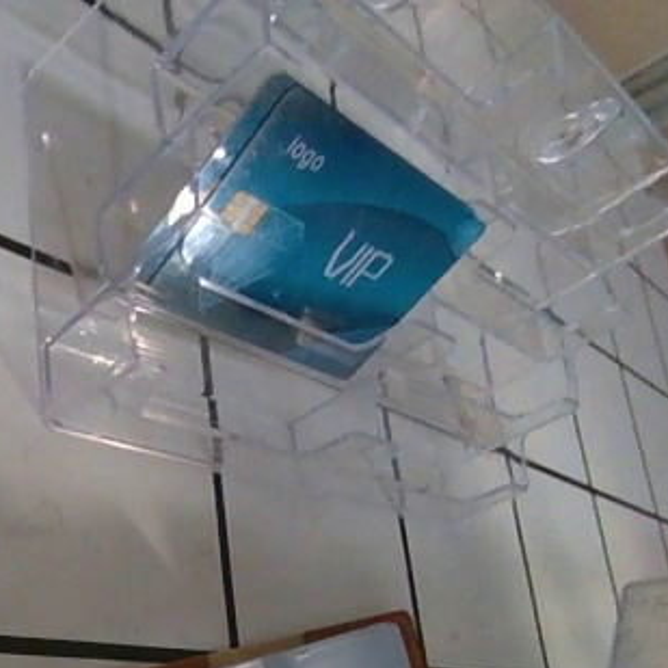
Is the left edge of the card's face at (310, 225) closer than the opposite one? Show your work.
Normal (right, down, forward): x=0.51, y=0.62, z=-0.59
Result: Yes.

